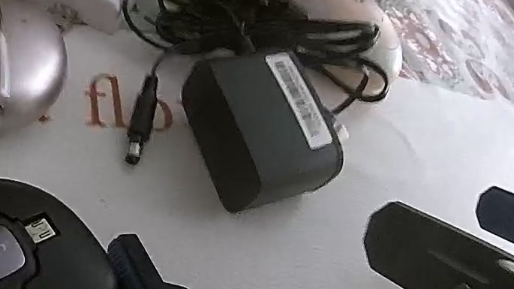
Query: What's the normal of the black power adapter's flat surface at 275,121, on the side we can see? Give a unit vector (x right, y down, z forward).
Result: x=0.43, y=-0.43, z=-0.79
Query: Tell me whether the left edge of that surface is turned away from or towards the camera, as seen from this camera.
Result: towards
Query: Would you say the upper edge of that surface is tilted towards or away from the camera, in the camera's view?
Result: away
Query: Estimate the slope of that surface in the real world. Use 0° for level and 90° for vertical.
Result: 11°
